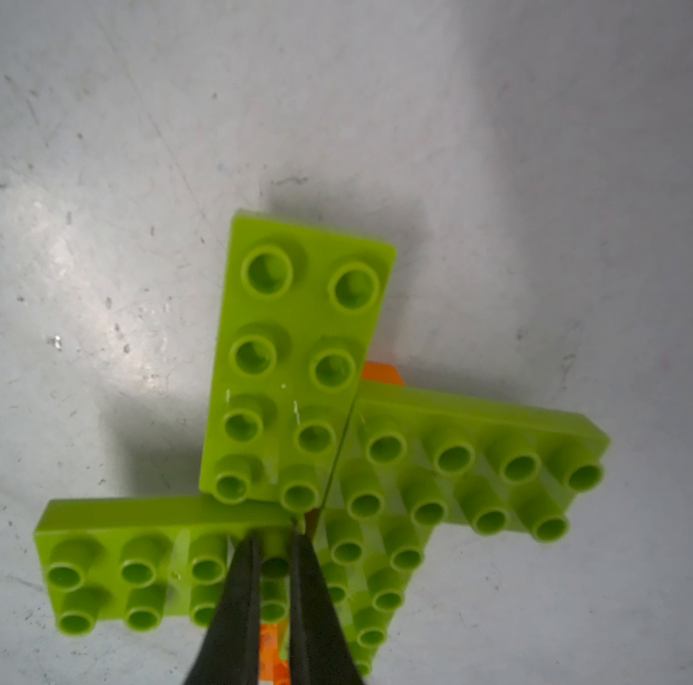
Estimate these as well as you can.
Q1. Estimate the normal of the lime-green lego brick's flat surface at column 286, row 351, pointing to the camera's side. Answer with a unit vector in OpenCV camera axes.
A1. (0.22, 0.39, -0.90)

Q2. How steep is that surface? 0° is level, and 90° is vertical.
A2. 3°.

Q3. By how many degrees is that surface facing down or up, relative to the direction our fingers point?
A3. Up by 4°.

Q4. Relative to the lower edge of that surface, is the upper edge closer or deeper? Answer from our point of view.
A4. Closer.

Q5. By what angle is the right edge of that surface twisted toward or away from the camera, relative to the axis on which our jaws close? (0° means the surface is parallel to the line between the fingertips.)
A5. Away by 4°.

